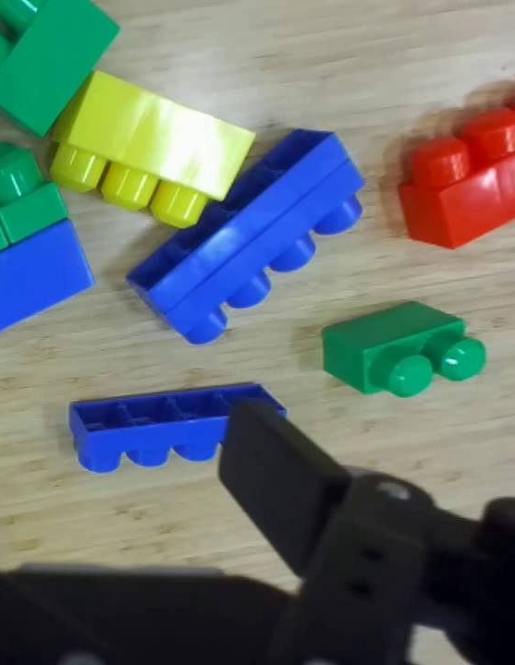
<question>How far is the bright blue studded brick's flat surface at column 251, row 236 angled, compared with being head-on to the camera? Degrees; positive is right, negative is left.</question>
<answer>29</answer>
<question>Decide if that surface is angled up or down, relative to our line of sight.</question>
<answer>down</answer>
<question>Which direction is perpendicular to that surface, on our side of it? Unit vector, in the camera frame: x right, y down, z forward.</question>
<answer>x=0.48, y=0.31, z=-0.82</answer>
